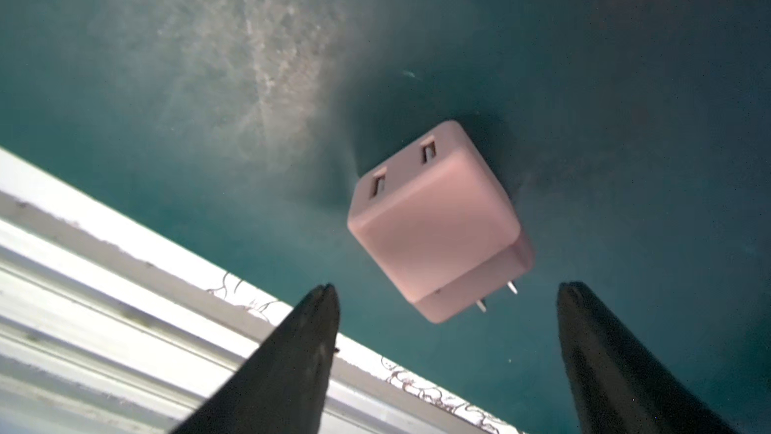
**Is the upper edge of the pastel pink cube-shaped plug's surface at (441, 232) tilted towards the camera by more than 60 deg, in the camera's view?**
No.

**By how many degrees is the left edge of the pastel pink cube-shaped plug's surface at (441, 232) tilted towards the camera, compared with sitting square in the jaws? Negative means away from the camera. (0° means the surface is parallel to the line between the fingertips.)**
5

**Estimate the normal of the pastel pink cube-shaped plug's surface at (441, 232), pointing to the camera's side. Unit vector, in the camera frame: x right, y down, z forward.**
x=-0.06, y=0.54, z=-0.84

